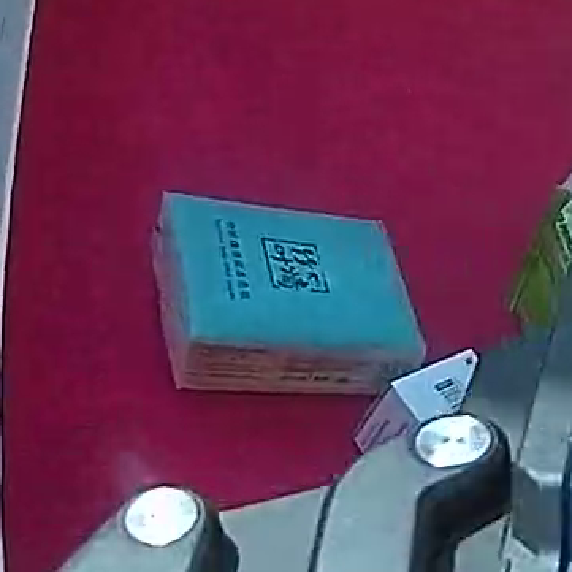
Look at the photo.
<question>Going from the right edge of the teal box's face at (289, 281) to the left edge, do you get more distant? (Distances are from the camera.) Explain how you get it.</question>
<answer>Normal (right, down, forward): (0.36, -0.57, -0.74)
Result: no</answer>
